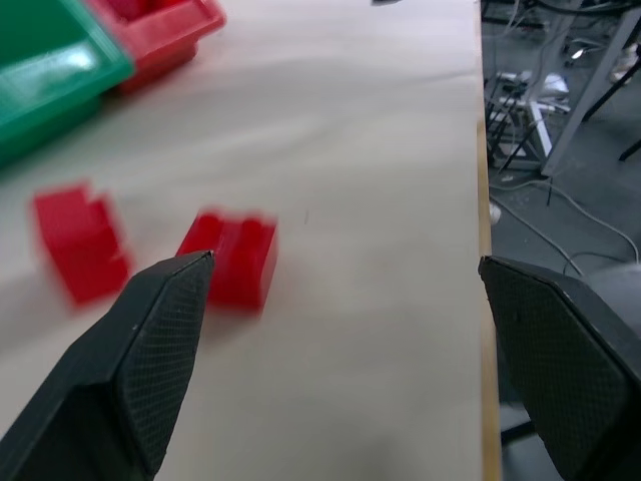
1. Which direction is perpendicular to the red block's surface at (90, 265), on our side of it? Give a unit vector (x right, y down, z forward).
(0.49, 0.55, -0.67)
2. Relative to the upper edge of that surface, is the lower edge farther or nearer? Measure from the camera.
farther
